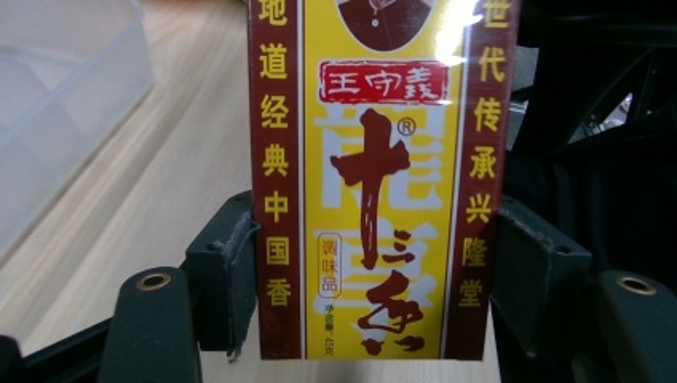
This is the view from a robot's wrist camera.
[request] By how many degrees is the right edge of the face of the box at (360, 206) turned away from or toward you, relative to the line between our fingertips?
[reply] toward me by 1°
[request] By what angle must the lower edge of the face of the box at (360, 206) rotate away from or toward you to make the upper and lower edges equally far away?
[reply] turn it toward me by 15°
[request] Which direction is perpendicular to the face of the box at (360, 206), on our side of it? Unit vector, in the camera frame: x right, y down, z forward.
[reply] x=-0.02, y=0.22, z=-0.98
